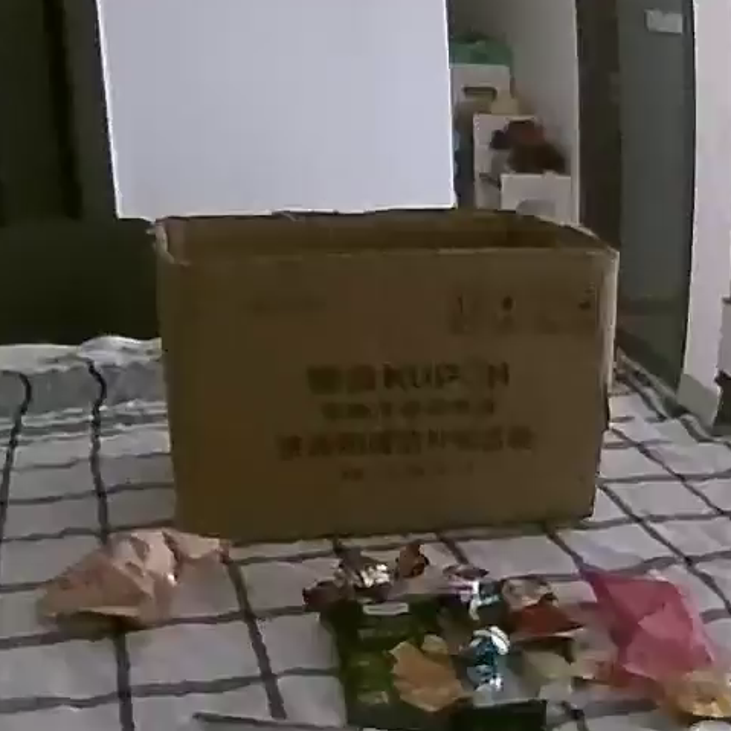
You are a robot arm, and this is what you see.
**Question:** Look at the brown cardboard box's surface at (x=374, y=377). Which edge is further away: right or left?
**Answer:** the right edge

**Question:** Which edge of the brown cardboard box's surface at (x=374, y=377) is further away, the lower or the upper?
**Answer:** the lower edge

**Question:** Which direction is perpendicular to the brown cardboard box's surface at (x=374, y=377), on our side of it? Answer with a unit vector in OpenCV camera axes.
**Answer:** [0.19, 0.31, -0.93]

